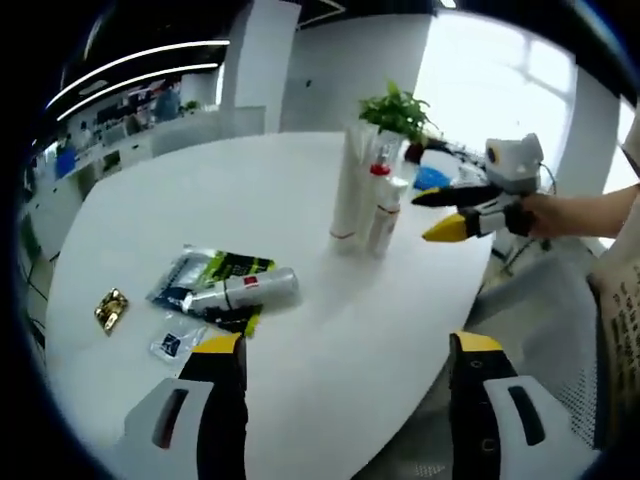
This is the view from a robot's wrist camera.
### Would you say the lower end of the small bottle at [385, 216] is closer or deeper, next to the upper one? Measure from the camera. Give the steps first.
Ends: lower [374, 256]; upper [395, 177]
Axis, upper to lower (right, down, forward): x=-0.09, y=0.83, z=0.55
Result: Deeper

